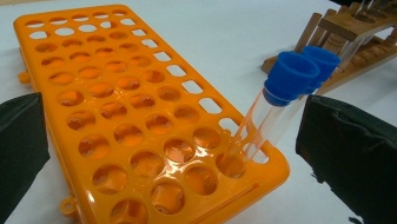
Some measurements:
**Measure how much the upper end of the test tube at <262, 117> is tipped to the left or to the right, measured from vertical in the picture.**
33° right

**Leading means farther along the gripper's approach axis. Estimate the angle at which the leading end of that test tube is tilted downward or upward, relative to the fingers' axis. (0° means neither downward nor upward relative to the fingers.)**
59° down

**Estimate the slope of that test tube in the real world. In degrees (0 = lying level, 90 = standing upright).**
83°

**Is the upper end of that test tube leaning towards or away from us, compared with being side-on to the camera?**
towards

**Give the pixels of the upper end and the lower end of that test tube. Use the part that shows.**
<302, 55> and <225, 175>

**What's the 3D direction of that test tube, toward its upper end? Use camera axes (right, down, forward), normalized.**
[0.20, -0.61, -0.77]

